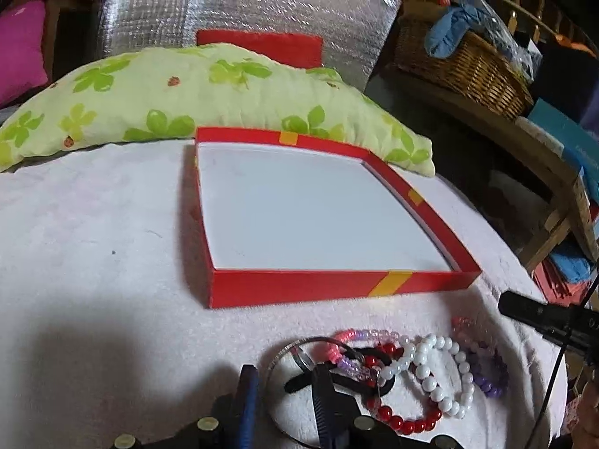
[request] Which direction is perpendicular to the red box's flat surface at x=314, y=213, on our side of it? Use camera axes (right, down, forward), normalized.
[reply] [0.28, -0.78, -0.56]
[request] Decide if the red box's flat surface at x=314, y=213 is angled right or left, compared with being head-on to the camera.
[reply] right
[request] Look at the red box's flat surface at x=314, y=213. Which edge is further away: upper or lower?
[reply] upper
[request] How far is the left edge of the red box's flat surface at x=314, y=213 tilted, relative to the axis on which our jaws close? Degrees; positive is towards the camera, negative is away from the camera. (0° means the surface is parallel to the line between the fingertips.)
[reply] 13
